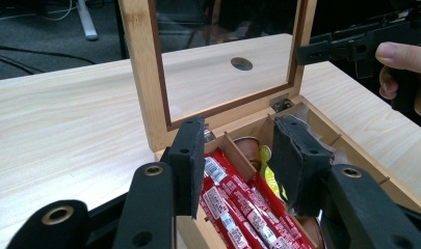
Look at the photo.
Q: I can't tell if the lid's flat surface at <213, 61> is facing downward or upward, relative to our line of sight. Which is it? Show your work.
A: Normal (right, down, forward): x=0.59, y=0.39, z=-0.71
Result: Down
